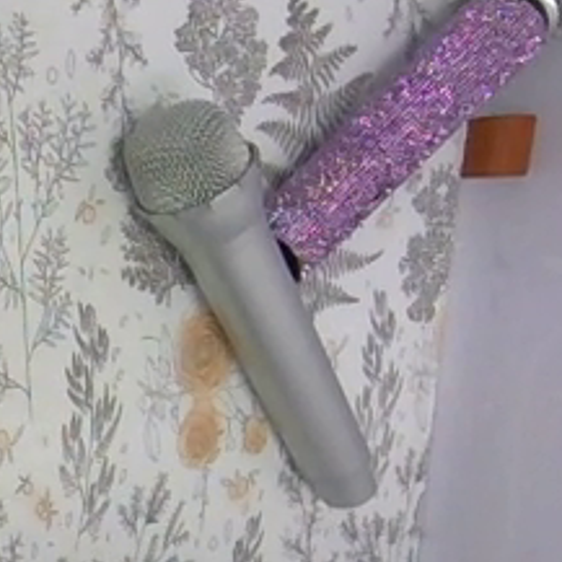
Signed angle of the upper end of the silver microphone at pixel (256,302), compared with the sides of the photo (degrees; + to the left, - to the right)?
26
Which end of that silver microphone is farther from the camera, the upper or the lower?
Lower
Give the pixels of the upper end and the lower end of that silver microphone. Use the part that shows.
(161,105) and (353,505)
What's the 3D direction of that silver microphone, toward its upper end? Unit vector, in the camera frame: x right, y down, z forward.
[-0.32, -0.73, -0.60]
